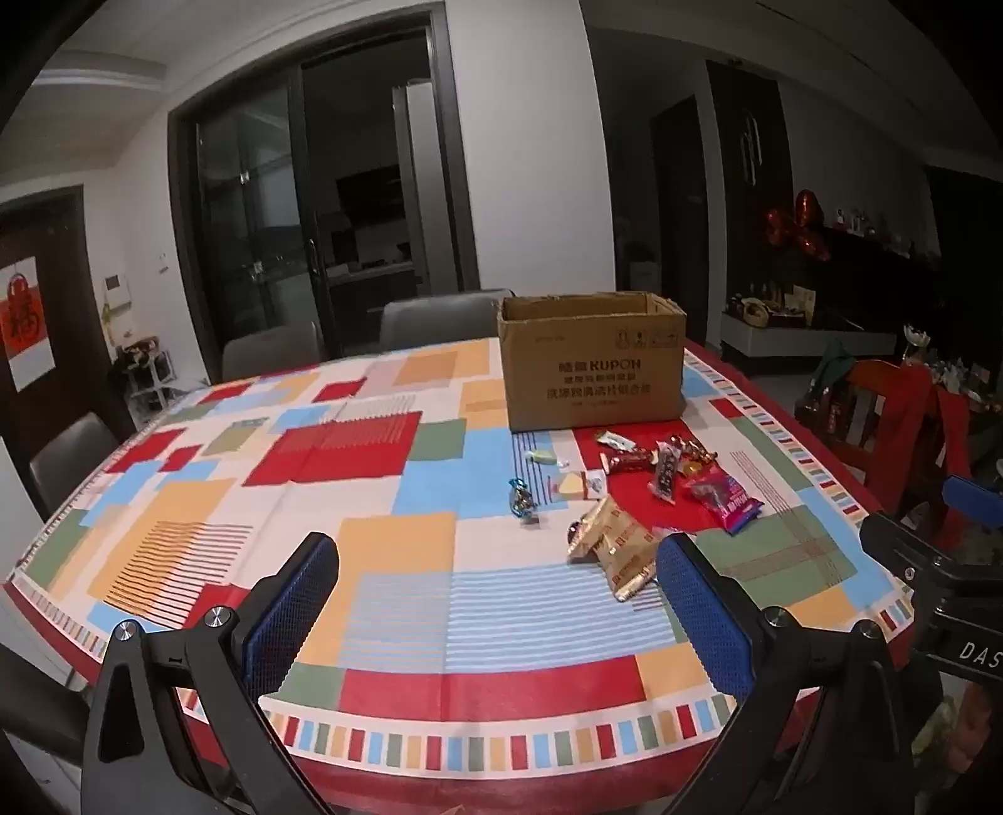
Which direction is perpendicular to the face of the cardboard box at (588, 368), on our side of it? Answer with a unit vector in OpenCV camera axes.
x=-0.04, y=0.47, z=-0.88
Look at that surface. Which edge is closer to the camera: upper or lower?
upper
